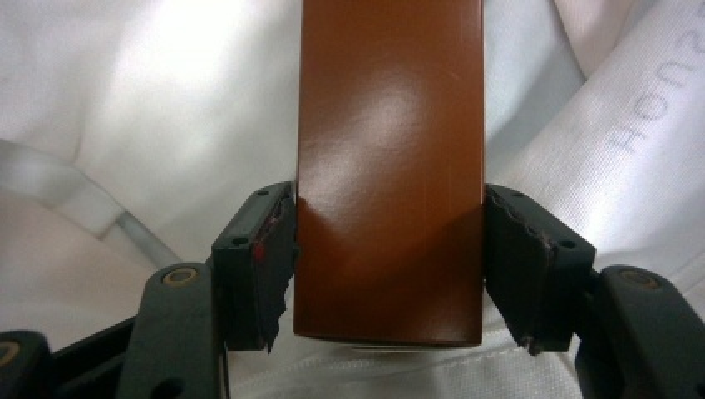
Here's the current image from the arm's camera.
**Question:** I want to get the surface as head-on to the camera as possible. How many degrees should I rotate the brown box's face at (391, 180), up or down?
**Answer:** turn it down by 4°

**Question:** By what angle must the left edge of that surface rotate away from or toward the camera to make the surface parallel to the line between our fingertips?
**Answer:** turn it toward the camera by 4°

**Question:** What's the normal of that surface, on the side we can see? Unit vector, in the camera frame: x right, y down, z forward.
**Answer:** (-0.07, -0.02, -1.00)

